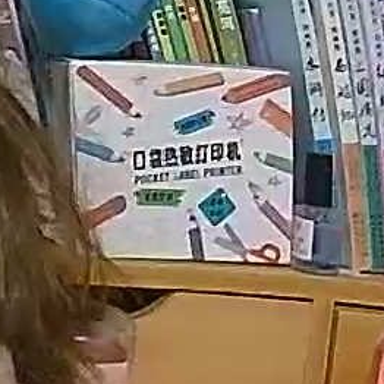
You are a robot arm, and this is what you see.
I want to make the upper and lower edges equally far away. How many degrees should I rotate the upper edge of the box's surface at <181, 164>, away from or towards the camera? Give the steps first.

Normal (right, down, forward): (0.29, 0.10, -0.95)
Result: Turn it away from the camera by 4 degrees.

